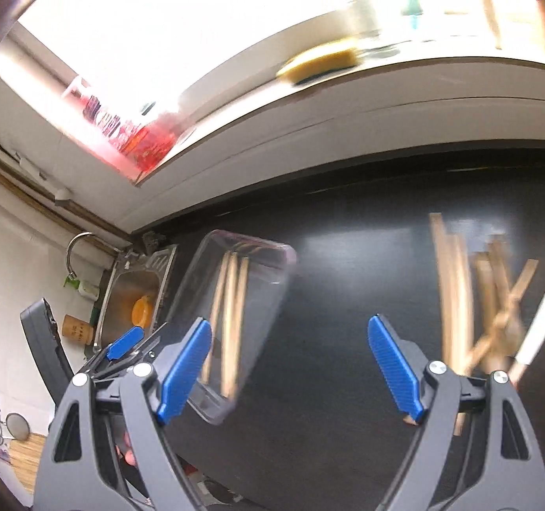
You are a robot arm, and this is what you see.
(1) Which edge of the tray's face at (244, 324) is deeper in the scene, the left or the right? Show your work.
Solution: Normal (right, down, forward): (-0.51, -0.43, -0.74)
Result: Left.
